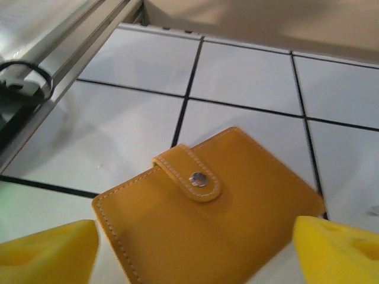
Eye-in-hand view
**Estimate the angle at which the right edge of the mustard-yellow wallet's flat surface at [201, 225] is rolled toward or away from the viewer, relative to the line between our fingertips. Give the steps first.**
Normal (right, down, forward): x=0.10, y=-0.62, z=-0.78
Line between the fingertips: x=1.00, y=-0.02, z=-0.01
Result: 7 degrees away from the viewer

